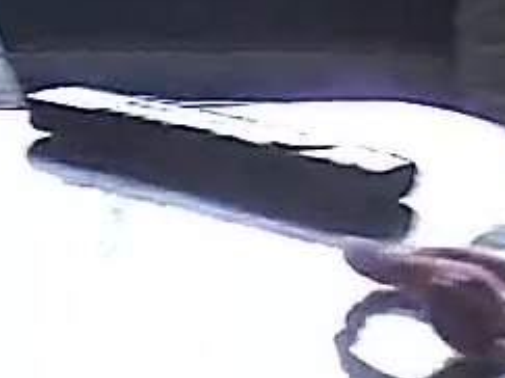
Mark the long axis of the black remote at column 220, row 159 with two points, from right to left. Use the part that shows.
column 414, row 215 and column 25, row 110
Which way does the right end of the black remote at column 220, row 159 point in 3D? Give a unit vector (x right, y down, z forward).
x=0.81, y=0.23, z=-0.54
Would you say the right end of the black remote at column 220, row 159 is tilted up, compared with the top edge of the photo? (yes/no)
no
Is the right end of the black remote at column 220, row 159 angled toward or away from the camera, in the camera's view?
toward
